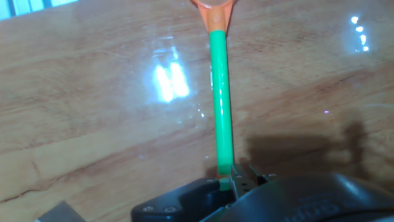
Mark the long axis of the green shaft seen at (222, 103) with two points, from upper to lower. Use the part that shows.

(218, 30) and (226, 175)

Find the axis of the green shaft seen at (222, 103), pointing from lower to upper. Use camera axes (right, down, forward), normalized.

[-0.05, -1.00, 0.02]

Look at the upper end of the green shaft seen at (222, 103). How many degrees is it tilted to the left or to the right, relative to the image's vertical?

3° to the left

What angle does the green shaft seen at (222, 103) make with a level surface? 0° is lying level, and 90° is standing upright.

2°

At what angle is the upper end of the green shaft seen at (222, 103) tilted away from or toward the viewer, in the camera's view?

3° away from the viewer

